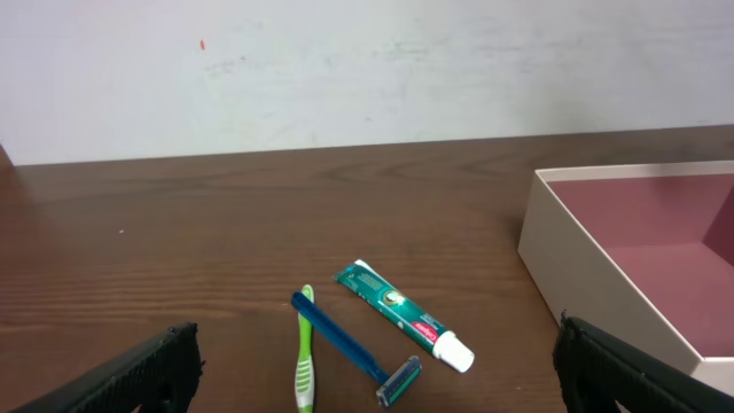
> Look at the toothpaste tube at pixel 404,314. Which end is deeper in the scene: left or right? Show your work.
Ends: left 344,265; right 469,367
Axis, right to left (right, down, forward): (-0.63, -0.37, 0.68)
Result: left
